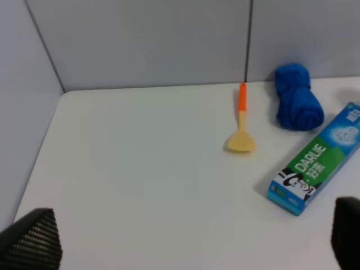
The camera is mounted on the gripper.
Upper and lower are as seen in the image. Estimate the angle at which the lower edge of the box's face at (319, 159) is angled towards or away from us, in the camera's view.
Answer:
Towards us by 40 degrees.
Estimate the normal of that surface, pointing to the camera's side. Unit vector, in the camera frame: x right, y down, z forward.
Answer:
x=-0.04, y=-0.67, z=-0.74
